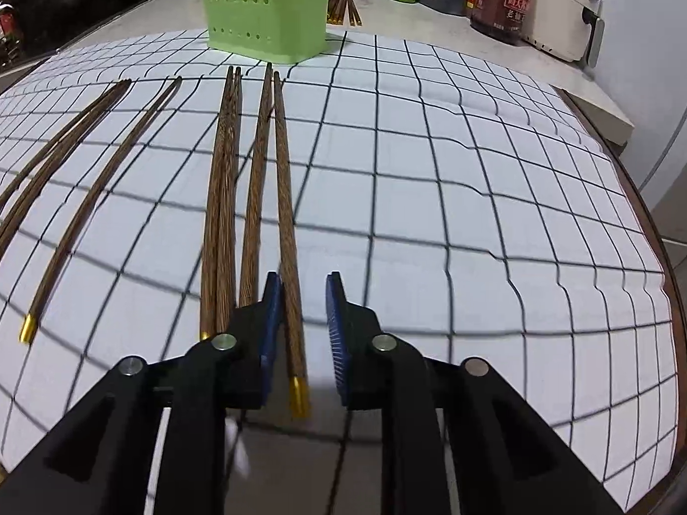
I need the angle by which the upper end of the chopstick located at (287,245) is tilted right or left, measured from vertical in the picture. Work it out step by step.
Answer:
Ends: upper (278,71); lower (301,418)
Result: 4 degrees left
